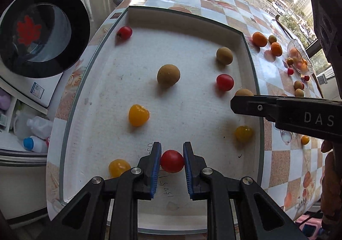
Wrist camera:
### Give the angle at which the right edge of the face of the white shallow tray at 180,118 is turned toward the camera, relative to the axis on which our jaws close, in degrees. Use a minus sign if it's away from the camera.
-8

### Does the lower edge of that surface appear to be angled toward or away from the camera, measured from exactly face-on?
toward the camera

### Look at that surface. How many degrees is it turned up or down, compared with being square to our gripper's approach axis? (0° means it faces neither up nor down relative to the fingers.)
33° up

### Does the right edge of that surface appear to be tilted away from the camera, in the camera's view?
yes

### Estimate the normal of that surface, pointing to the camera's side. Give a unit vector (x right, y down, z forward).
x=0.14, y=-0.24, z=-0.96

